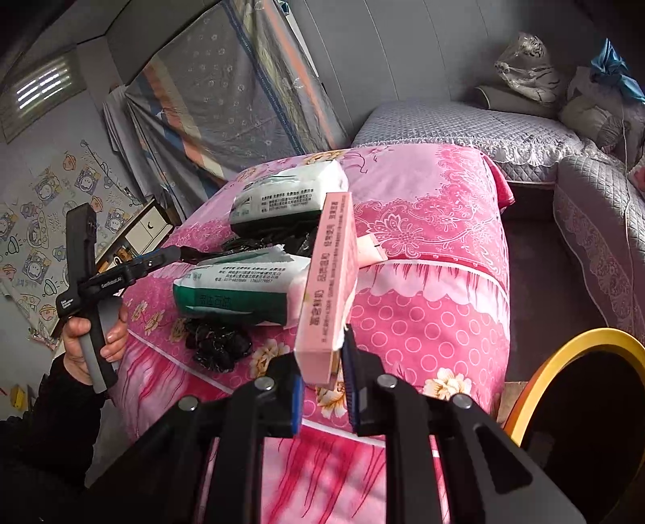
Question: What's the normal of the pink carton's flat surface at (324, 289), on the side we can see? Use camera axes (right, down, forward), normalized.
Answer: x=-0.15, y=-0.68, z=-0.72

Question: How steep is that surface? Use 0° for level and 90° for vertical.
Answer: 11 degrees

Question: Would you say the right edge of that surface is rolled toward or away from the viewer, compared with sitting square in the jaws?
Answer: toward

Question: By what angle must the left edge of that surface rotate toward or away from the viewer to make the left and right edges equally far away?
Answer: turn it 10 degrees toward the viewer

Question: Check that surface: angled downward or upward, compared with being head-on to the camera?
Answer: up

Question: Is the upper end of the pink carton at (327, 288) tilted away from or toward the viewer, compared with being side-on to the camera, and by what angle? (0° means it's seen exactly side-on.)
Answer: 44 degrees away

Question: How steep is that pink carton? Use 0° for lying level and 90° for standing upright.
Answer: 2 degrees

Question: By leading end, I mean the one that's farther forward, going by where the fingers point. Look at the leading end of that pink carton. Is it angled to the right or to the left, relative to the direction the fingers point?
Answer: right

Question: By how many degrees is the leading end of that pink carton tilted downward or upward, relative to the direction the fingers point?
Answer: 35 degrees up

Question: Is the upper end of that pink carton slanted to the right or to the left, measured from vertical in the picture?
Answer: right

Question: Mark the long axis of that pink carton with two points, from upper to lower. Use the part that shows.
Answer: (342, 191) and (312, 384)

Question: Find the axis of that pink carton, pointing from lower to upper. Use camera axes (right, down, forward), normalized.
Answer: x=0.14, y=-0.73, z=0.67

